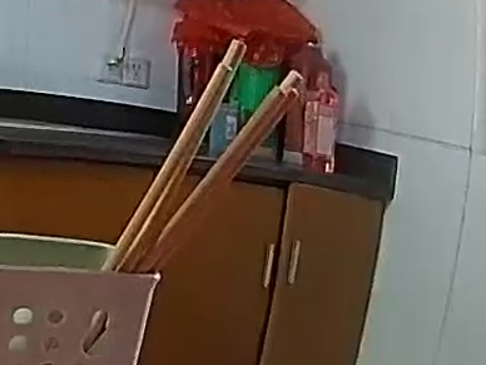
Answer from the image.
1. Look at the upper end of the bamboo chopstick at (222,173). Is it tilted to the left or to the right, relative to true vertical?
to the right
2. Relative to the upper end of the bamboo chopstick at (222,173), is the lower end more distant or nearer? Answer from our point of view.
more distant
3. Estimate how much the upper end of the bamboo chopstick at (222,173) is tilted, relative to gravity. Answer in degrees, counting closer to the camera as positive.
8
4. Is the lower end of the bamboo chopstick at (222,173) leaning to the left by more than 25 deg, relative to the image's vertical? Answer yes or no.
yes
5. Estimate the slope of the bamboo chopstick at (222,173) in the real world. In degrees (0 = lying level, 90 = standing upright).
59 deg
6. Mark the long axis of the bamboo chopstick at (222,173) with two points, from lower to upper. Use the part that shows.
(143,271) and (297,73)
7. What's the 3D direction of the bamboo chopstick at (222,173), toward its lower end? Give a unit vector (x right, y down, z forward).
(-0.64, 0.75, 0.15)
